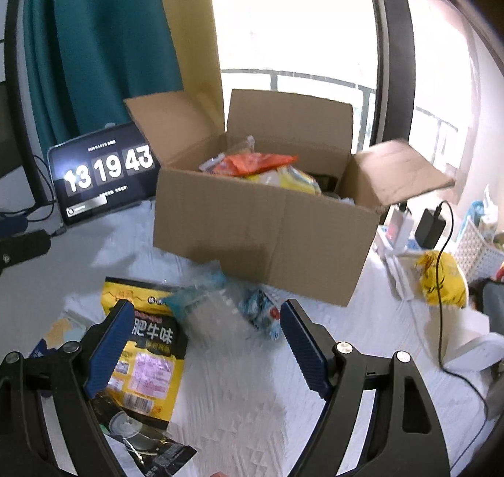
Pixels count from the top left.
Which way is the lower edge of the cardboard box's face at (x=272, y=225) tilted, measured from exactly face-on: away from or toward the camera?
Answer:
Away.
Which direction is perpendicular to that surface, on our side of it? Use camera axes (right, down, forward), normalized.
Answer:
[-0.20, 0.28, -0.94]
